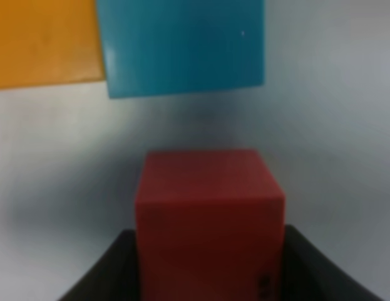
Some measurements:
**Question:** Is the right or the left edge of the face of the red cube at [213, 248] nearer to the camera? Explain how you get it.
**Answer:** Normal (right, down, forward): [0.08, 0.26, -0.96]
Result: the left edge

